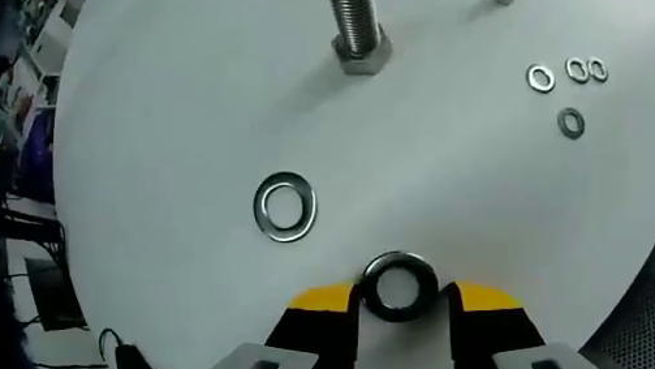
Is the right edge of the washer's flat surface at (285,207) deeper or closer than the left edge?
closer
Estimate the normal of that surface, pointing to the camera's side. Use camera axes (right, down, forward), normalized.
[-0.27, -0.13, -0.95]
